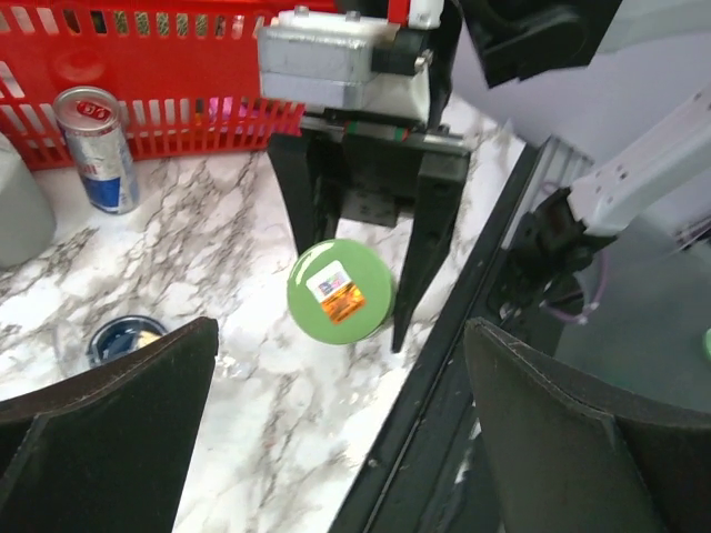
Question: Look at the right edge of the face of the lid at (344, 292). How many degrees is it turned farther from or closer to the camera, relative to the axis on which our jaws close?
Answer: closer by 7 degrees

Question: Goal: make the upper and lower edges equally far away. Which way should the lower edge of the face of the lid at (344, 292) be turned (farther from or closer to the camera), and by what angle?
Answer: turn it farther from the camera by 6 degrees

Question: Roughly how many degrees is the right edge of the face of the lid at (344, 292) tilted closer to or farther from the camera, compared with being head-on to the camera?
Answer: closer by 9 degrees

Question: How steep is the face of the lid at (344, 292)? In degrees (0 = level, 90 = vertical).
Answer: 30 degrees

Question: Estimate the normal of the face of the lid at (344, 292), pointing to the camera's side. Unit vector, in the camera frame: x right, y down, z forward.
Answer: (-0.13, -0.15, -0.98)

